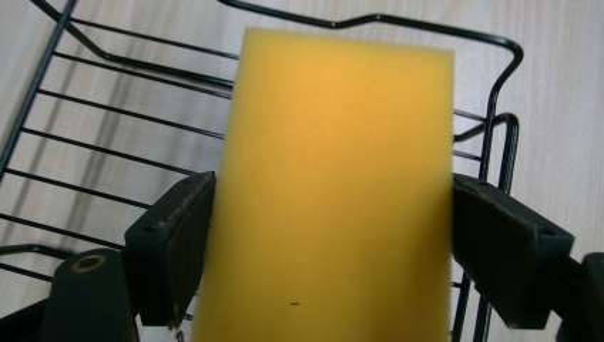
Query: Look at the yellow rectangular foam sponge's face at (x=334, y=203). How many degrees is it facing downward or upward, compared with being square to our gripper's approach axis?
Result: Upward by 26 deg
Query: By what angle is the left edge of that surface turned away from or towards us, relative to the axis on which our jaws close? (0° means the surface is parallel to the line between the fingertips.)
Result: 0 deg
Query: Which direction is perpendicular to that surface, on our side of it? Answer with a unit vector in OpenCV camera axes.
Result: x=0.01, y=-0.15, z=-0.99
